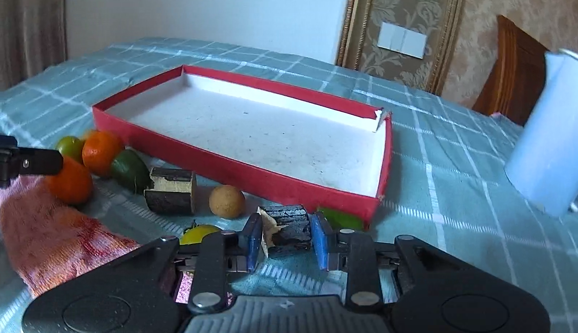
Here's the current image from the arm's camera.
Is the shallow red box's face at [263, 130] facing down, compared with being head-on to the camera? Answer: No
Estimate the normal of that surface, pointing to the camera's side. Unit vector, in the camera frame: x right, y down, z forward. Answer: x=0.13, y=-0.79, z=-0.60
